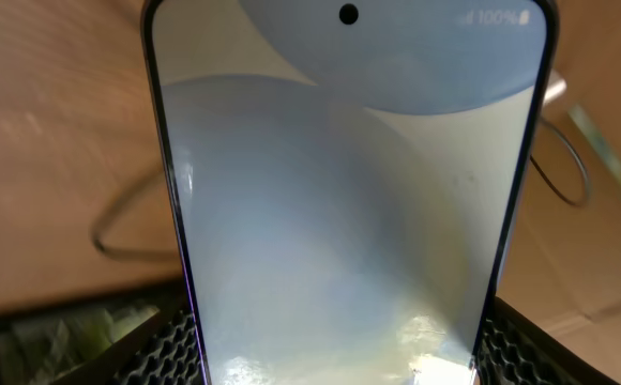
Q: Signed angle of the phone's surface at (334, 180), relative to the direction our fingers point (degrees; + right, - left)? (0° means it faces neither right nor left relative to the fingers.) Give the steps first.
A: Normal (right, down, forward): x=-0.07, y=0.37, z=-0.92
Fingers: x=0.05, y=-0.44, z=0.90
Result: -1
